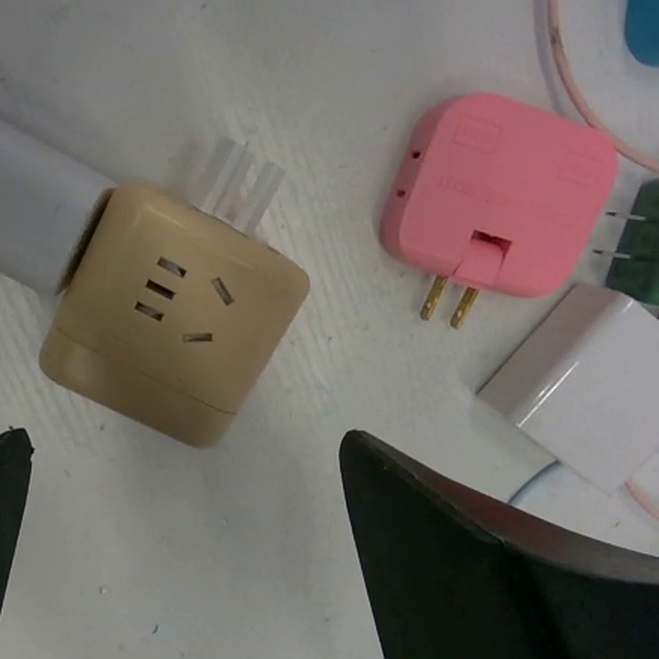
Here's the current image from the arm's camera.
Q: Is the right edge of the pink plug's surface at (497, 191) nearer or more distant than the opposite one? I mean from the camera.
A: More distant
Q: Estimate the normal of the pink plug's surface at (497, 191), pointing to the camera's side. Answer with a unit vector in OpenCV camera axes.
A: (0.27, 0.29, -0.92)
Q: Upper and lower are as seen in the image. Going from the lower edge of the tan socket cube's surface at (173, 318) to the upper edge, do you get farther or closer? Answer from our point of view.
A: Closer
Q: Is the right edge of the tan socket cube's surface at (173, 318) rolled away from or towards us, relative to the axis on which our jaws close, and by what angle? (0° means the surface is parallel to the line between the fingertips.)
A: Away by 2 degrees
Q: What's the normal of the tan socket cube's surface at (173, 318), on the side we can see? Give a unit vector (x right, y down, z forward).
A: (0.25, 0.26, -0.93)
